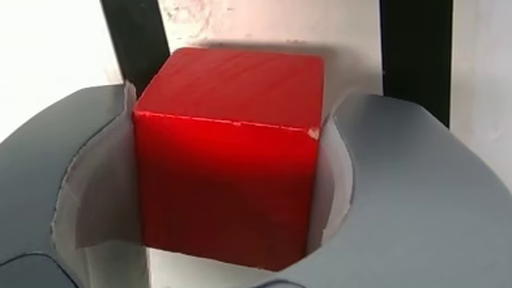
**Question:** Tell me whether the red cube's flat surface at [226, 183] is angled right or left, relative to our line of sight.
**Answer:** left

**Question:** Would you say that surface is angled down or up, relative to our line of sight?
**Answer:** down

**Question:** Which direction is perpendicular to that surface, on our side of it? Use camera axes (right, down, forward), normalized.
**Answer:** [-0.11, 0.43, -0.90]

